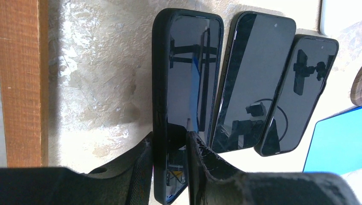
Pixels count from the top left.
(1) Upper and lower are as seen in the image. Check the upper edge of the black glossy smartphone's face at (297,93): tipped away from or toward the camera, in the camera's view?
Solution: Toward the camera.
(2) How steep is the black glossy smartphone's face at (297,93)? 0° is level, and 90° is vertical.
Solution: 2 degrees.
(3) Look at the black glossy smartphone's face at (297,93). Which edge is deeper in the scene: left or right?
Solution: The right edge.
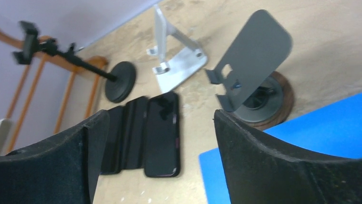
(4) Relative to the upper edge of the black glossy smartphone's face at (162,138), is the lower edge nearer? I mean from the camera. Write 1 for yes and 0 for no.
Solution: 1
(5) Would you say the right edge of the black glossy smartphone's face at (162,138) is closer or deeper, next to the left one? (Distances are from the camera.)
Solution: Closer.
